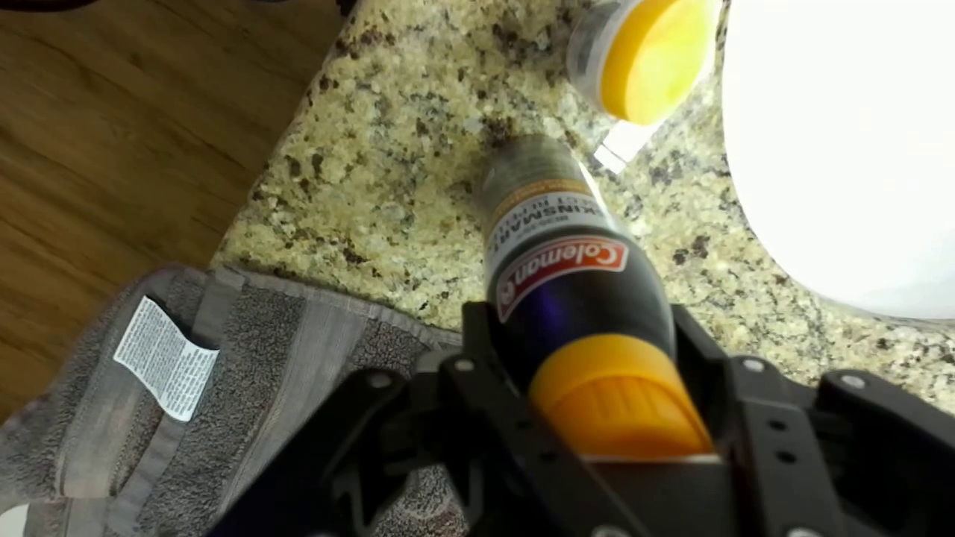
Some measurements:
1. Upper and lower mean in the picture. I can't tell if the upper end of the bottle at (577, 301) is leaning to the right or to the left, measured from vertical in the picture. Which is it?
To the left
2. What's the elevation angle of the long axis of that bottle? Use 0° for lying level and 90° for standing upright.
79°
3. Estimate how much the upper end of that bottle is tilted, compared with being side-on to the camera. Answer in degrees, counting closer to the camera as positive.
-56
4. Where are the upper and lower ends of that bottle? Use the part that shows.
(516, 139) and (643, 475)
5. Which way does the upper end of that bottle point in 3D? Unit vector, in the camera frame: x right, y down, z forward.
[-0.09, -0.57, 0.82]
